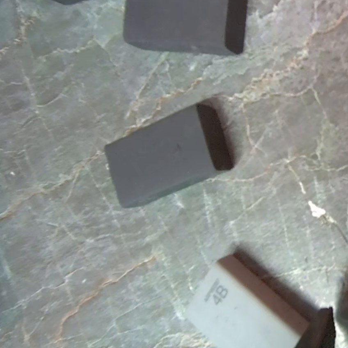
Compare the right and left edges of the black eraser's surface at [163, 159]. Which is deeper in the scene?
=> left
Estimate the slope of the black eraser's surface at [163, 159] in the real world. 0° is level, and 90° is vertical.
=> 1 degree
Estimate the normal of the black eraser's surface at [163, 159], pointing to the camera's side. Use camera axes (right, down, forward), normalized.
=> [-0.72, 0.04, -0.69]
